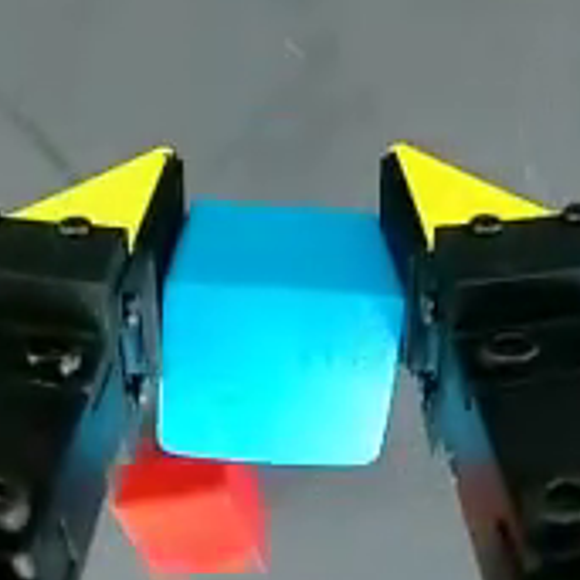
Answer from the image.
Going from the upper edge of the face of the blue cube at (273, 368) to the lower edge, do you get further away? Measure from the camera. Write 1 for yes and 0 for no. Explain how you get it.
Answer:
Normal (right, down, forward): (-0.03, 0.32, -0.95)
Result: 1
